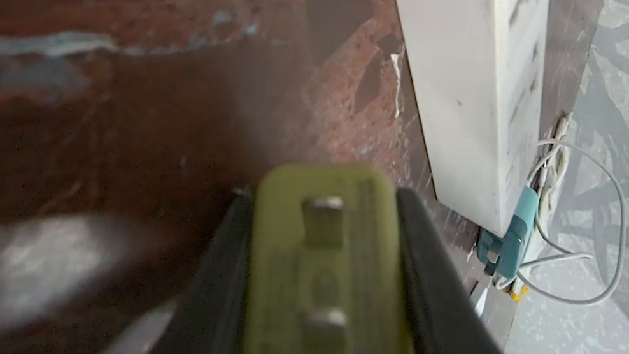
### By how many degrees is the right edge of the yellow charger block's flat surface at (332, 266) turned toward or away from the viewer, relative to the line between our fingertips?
0°

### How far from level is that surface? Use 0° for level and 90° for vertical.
71°

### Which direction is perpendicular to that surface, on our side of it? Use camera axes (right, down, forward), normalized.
(-0.02, -0.27, -0.96)

